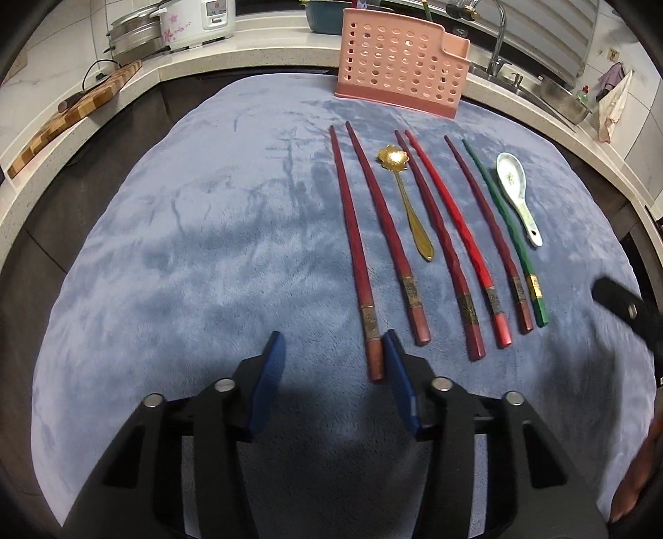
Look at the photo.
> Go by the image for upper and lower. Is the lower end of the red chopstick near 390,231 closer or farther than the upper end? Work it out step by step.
Ends: lower 425,345; upper 346,122
Axis, upper to lower (right, down, forward): x=0.13, y=0.84, z=-0.53
Result: closer
